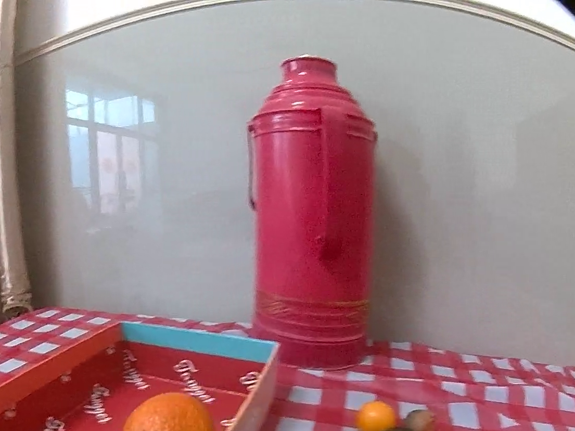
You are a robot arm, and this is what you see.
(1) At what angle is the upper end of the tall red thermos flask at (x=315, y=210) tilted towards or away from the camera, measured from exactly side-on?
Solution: 2° towards
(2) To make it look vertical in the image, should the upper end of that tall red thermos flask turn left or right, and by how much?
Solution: turn it 1° left
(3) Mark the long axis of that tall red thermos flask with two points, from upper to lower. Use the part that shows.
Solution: (x=308, y=56) and (x=305, y=367)
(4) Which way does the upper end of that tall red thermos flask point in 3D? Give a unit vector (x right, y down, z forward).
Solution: (0.03, -1.00, -0.05)
